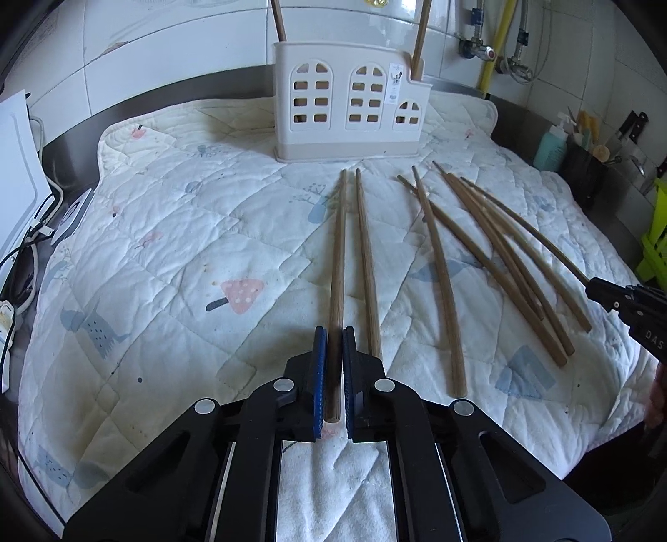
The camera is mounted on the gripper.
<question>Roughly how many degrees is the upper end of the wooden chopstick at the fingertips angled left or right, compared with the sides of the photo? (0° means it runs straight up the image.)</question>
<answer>3° right.</answer>
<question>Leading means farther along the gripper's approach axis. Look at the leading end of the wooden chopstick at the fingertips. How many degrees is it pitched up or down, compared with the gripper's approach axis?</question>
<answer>32° up.</answer>
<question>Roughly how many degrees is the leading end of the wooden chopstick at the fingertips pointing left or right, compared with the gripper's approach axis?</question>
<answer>3° right.</answer>
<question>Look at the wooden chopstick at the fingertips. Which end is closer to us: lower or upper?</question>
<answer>Lower.</answer>
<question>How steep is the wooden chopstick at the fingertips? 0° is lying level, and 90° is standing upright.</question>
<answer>1°.</answer>
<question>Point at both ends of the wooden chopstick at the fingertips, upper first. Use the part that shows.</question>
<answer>(343, 169) and (330, 422)</answer>
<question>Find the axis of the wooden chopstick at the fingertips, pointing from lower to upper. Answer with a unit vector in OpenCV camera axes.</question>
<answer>x=0.05, y=-0.74, z=0.67</answer>
